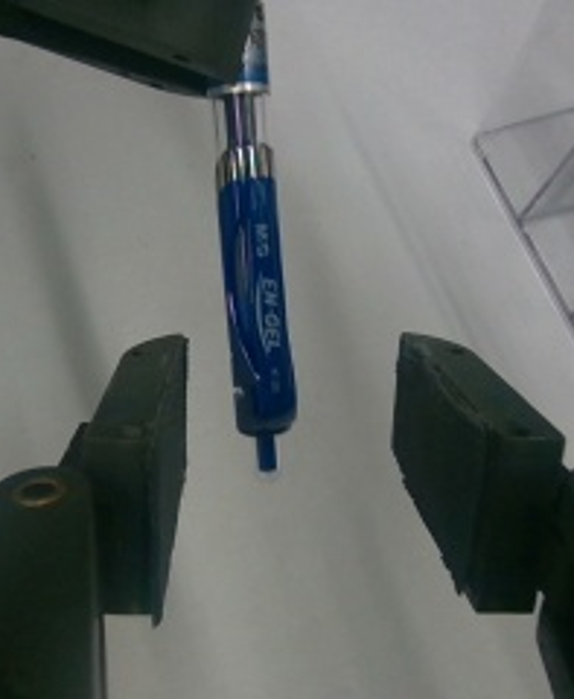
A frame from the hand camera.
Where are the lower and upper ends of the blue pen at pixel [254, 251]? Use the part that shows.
[272, 473] and [234, 6]
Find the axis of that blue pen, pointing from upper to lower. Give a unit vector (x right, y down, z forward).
x=0.07, y=0.98, z=0.19
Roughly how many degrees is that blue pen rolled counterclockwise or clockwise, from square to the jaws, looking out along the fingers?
CCW by 5 degrees.
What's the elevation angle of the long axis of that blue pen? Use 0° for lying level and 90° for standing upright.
30 degrees.
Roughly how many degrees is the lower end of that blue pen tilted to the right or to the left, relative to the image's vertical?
Right by 5 degrees.
